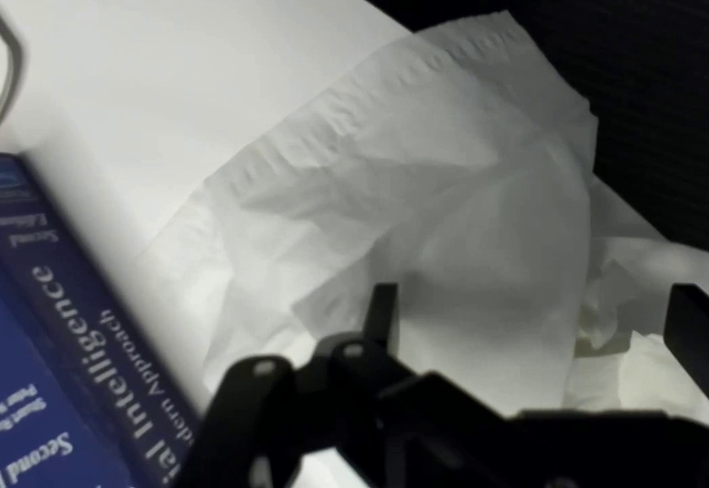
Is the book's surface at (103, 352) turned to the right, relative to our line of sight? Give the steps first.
Normal (right, down, forward): (0.83, -0.50, -0.26)
Result: Yes.
